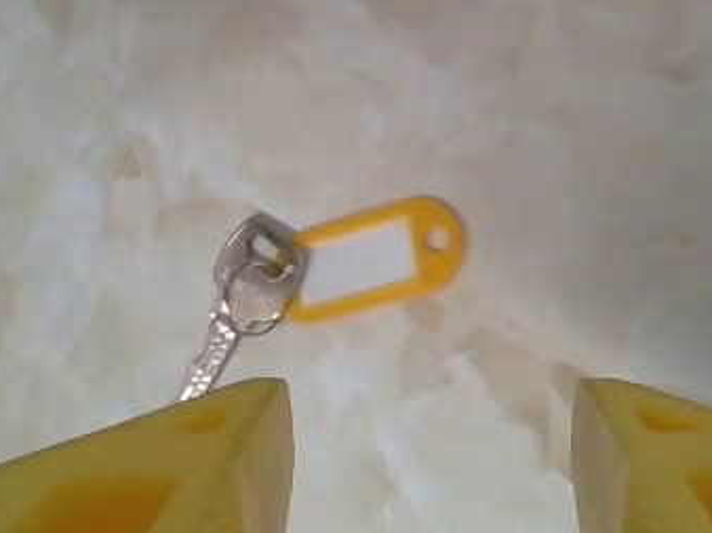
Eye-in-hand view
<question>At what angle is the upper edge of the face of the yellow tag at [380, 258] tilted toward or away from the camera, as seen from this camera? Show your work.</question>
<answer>Normal (right, down, forward): x=-0.43, y=-0.10, z=-0.90
Result: 7 degrees away</answer>
